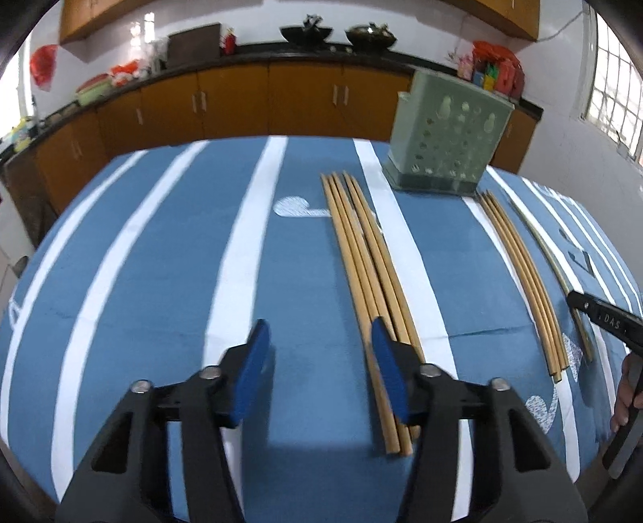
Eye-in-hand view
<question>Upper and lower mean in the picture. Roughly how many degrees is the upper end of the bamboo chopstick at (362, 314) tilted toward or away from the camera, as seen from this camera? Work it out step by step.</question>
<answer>Ends: upper (326, 174); lower (391, 454)
Axis, lower to upper (right, down, forward): x=-0.12, y=-0.75, z=0.65
Result: 39° away.</answer>
